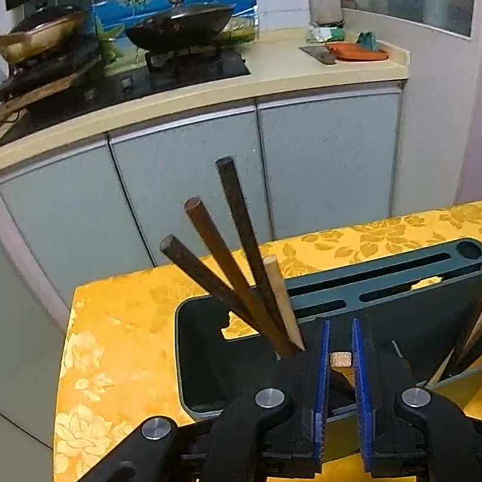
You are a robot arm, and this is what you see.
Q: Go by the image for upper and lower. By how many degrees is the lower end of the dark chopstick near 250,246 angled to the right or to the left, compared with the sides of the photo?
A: 18 degrees right.
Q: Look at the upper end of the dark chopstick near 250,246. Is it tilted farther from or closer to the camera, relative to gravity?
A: Farther.
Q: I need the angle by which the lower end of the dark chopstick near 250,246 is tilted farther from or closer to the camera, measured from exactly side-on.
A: 33 degrees farther.
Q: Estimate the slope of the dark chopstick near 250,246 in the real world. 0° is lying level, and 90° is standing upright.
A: 78 degrees.
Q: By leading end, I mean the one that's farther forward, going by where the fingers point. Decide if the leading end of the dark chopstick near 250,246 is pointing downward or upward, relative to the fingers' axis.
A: Down.
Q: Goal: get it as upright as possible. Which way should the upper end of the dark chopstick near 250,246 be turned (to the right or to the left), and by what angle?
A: Turn it 6 degrees right.
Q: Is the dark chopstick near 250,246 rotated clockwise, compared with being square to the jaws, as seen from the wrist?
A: No.
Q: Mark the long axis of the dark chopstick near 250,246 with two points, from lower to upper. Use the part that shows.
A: 281,334 and 223,157
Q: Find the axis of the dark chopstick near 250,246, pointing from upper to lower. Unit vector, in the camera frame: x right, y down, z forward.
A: (0.28, 0.83, 0.49)
